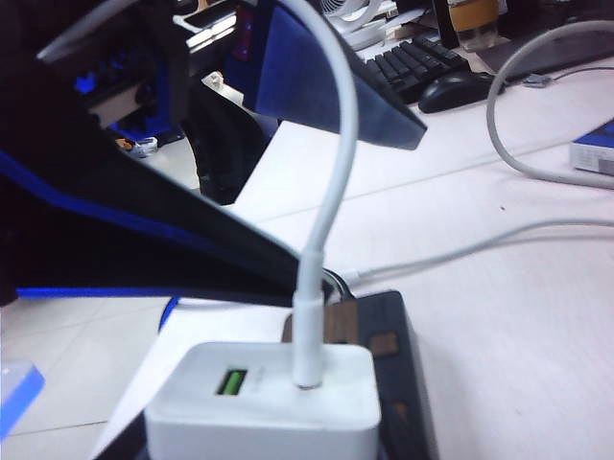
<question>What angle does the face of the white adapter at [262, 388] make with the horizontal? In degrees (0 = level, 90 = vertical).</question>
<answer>21 deg.</answer>
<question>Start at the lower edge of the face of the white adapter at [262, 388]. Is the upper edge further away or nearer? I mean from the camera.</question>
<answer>Further away.</answer>
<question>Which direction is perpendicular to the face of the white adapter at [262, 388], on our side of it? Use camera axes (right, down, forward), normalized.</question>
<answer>x=-0.01, y=-0.95, z=-0.30</answer>
